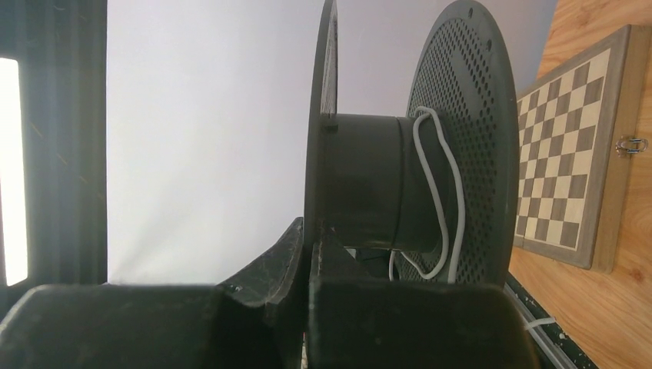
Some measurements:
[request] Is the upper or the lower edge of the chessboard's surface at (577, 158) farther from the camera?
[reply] upper
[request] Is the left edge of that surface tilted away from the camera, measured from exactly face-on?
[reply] yes
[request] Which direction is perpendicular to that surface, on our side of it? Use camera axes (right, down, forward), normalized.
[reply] (-0.98, -0.18, 0.07)
